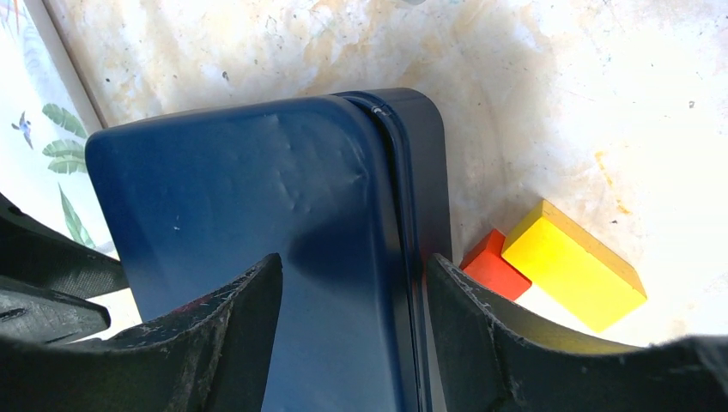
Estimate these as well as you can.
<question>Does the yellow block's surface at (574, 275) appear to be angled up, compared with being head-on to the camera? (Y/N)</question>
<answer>N</answer>
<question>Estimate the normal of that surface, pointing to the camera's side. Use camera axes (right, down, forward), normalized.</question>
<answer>(-0.42, 0.28, -0.86)</answer>
